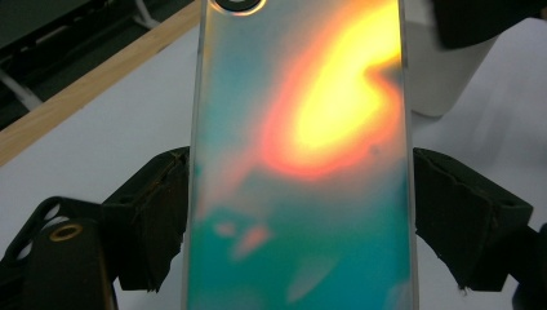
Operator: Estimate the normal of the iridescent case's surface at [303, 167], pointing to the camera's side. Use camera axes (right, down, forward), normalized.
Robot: (0.00, -0.09, -1.00)
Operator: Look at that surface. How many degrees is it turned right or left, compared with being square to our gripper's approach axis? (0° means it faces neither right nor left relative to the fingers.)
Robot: 0°.
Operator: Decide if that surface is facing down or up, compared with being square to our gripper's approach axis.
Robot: Up.
